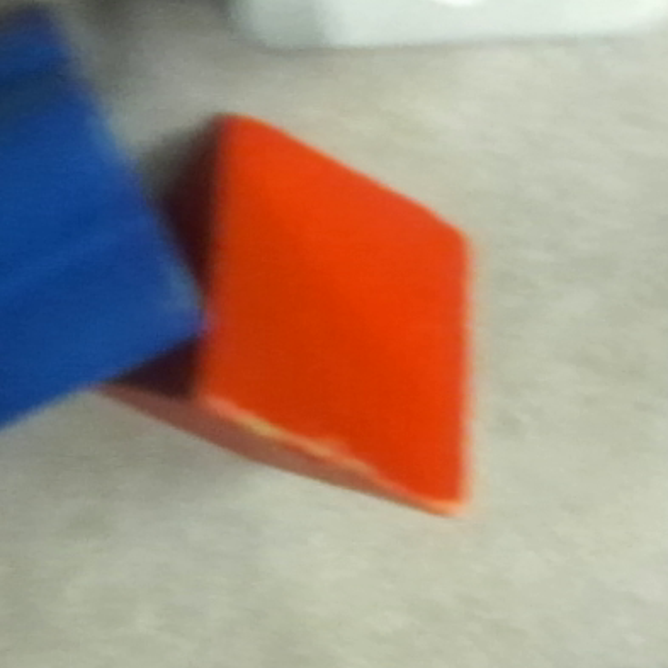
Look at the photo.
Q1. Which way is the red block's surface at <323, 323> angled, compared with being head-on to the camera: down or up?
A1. Up.

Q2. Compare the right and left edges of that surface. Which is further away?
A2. Right.

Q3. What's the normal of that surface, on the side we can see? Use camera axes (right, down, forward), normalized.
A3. [0.62, -0.39, -0.68]

